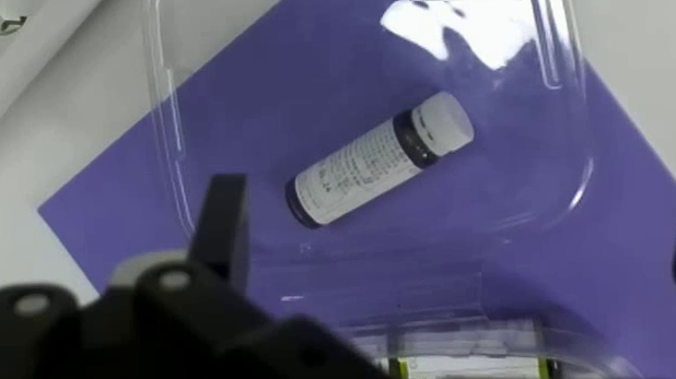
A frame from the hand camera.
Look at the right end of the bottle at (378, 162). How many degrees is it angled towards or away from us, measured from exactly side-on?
22° towards us

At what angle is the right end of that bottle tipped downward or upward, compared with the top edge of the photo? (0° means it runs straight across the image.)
32° upward

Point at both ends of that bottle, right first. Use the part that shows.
(464, 109) and (293, 214)

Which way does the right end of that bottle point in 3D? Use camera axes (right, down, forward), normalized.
[0.77, -0.47, -0.43]

